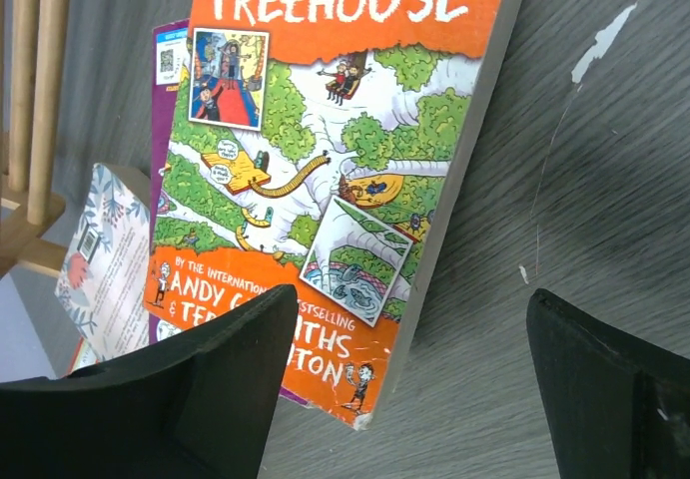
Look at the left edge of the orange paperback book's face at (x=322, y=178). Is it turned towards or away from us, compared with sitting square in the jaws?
Away

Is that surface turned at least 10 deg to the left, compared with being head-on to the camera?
Yes

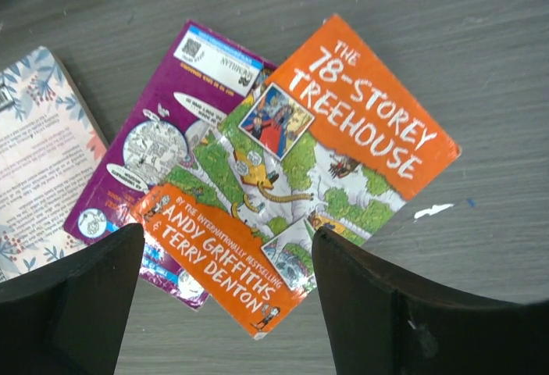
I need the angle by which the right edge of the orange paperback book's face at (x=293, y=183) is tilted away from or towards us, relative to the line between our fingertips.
1 deg away

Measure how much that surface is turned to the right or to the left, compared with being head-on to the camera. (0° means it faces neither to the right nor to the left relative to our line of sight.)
12 deg right

